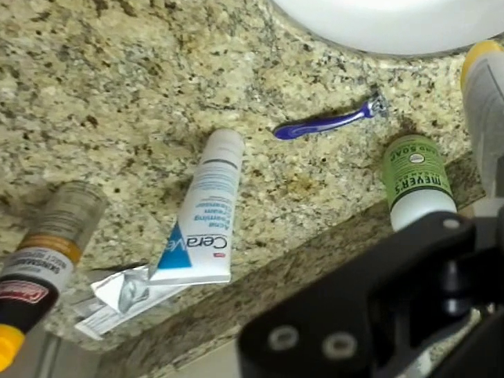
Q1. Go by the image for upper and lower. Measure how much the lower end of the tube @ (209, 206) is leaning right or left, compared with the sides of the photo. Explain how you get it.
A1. Ends: lower (187, 288); upper (230, 129)
Result: 15° left.

